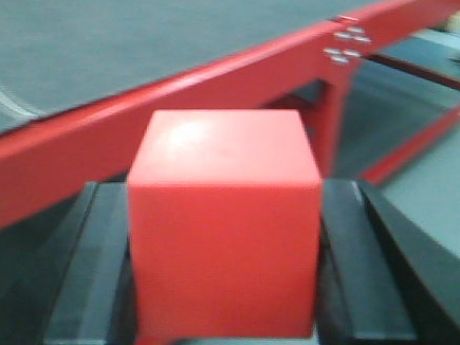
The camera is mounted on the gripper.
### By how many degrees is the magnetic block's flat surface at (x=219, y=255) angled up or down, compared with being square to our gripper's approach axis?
4° down

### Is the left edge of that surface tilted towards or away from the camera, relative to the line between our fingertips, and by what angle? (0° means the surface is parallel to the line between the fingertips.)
1° towards

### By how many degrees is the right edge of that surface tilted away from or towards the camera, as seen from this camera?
2° away

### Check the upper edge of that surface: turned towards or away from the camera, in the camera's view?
towards

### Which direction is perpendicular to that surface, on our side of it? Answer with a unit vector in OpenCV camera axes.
[0.05, 0.59, -0.81]

